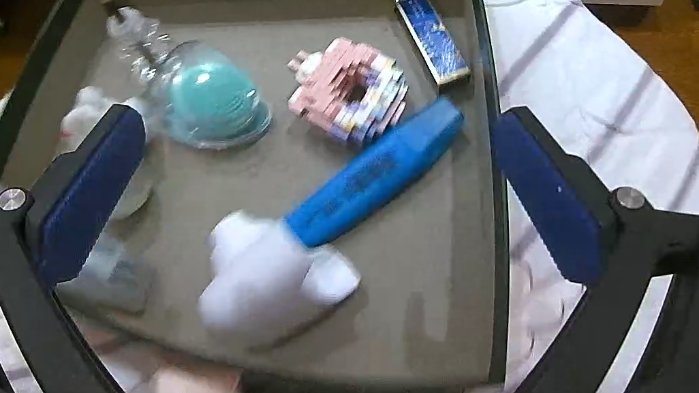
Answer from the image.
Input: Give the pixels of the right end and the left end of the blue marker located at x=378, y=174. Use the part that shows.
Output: x=456, y=106 and x=296, y=237
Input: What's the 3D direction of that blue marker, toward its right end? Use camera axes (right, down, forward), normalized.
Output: (0.78, -0.63, 0.01)
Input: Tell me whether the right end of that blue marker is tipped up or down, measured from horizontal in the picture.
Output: Up.
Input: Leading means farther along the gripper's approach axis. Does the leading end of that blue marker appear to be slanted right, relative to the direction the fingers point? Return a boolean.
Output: True
